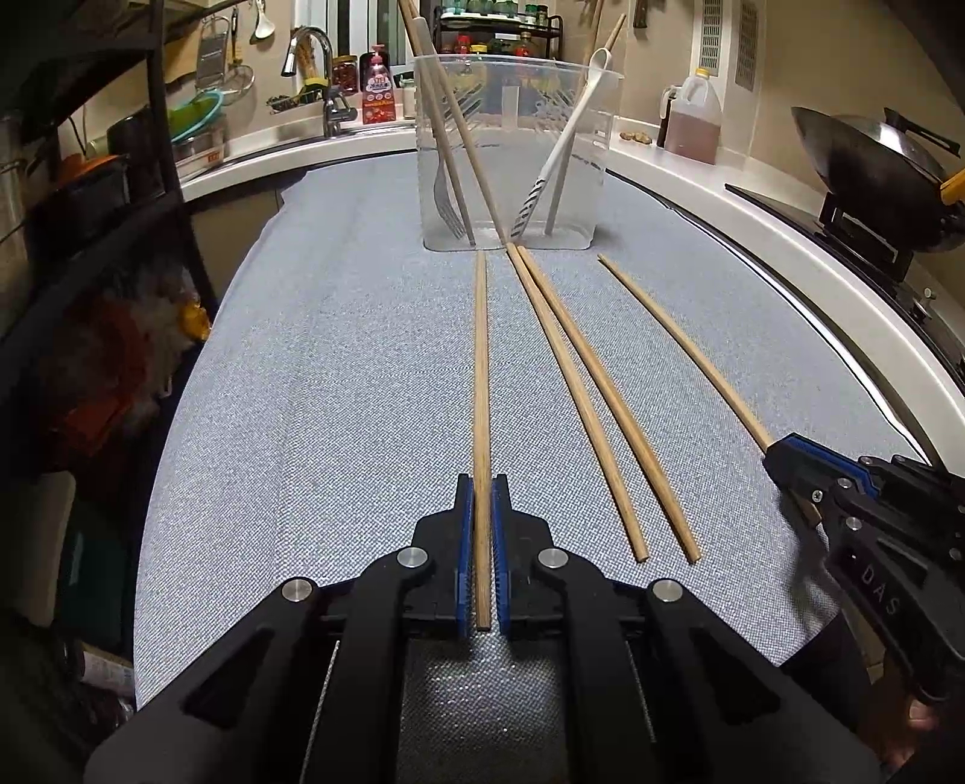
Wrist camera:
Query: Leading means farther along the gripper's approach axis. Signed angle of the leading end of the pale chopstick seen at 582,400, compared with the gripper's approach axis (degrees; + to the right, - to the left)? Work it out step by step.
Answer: Ends: upper 508,243; lower 643,560
Axis, lower to upper (right, down, forward): x=-0.13, y=-0.71, z=0.70
Fingers: x=-0.01, y=-0.26, z=0.96
Result: -9
